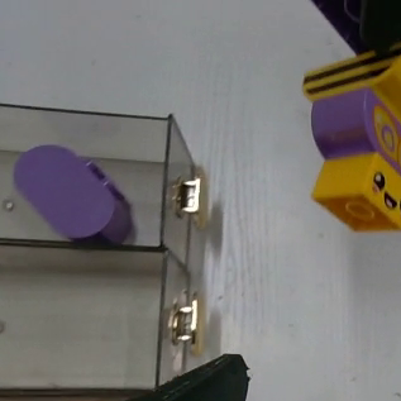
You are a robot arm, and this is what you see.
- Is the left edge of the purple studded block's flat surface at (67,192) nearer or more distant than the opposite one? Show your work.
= Normal (right, down, forward): x=-0.16, y=-0.35, z=-0.93
Result: More distant
